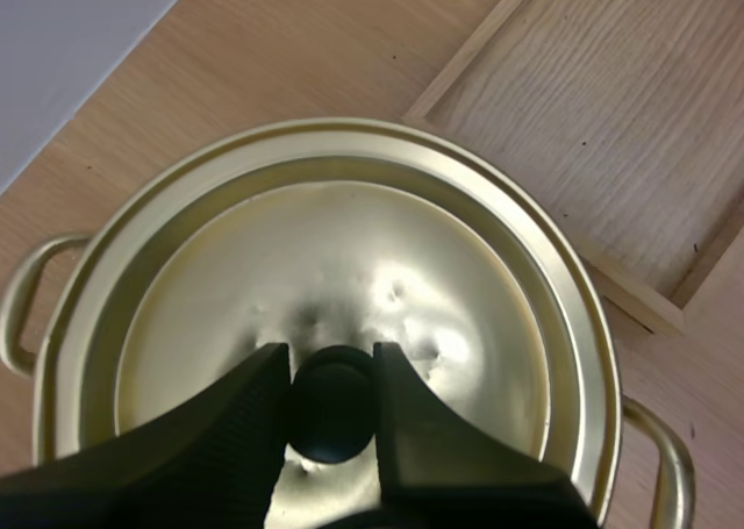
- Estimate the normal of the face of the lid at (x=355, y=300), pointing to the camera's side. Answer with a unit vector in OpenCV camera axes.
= x=-0.01, y=-0.03, z=-1.00
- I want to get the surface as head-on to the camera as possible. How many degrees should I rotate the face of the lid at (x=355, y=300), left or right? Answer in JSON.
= {"turn": "right", "degrees": 3}
